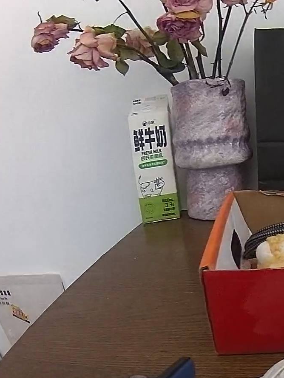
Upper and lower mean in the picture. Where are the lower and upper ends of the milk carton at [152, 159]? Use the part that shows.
[161, 221] and [147, 96]
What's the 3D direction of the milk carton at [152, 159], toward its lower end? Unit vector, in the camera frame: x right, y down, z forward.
(0.16, 0.98, 0.13)
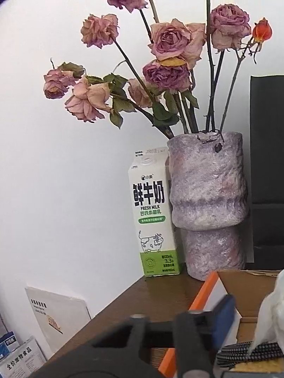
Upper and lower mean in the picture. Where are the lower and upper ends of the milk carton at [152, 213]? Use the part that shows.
[163, 276] and [146, 149]
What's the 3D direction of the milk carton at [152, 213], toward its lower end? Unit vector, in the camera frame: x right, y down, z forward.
(0.13, 0.99, 0.02)
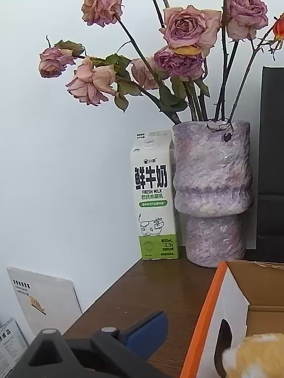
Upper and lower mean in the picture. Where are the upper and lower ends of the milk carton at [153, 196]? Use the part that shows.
[149, 131] and [160, 260]
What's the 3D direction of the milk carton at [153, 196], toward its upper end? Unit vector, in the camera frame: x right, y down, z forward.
(-0.11, -0.98, -0.13)
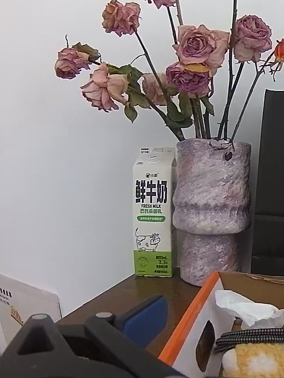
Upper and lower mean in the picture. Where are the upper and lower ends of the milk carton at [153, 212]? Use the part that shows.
[154, 147] and [155, 276]
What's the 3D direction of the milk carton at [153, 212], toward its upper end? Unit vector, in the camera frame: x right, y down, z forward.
(0.00, -1.00, -0.03)
